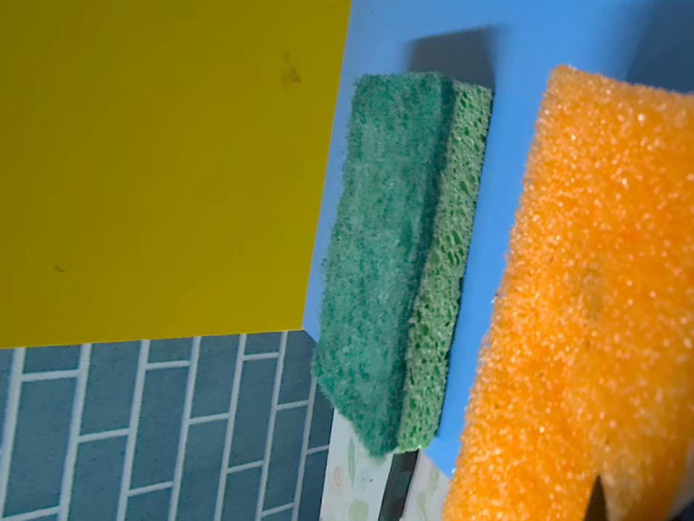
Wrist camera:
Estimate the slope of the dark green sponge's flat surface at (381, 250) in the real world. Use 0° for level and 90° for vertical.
1°
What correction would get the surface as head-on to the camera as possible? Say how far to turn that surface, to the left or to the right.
Turn it 66° right
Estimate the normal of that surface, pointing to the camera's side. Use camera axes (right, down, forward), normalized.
[-0.93, -0.04, -0.35]
